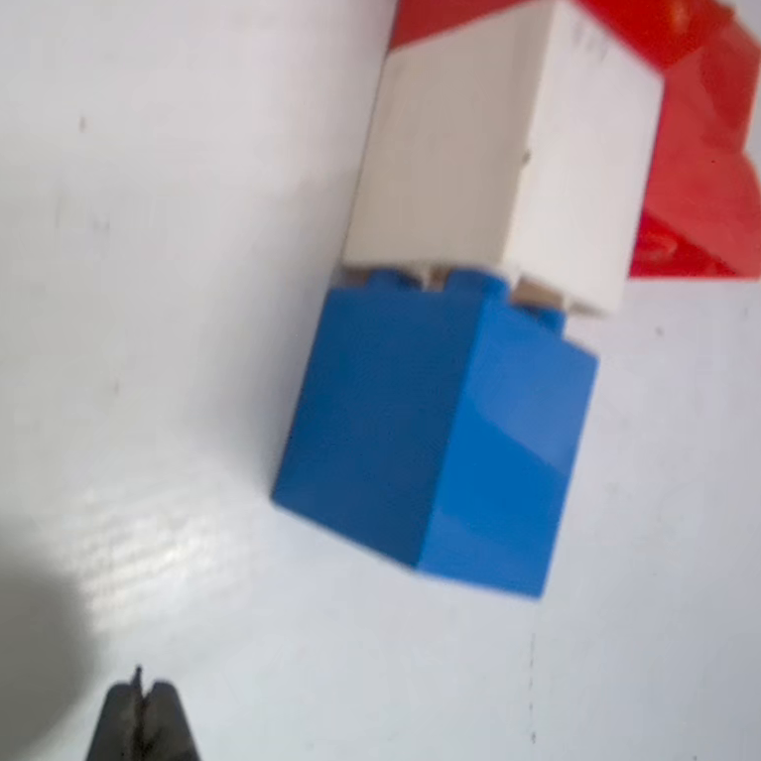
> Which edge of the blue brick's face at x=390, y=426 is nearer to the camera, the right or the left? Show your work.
Normal (right, down, forward): (-0.54, -0.21, -0.82)
Result: The right edge.
